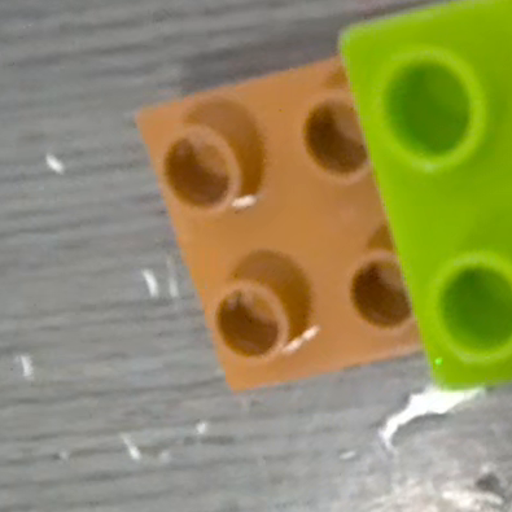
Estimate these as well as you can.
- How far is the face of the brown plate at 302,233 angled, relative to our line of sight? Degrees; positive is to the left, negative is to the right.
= 27
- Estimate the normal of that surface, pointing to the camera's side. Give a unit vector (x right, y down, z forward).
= x=-0.48, y=0.18, z=-0.86
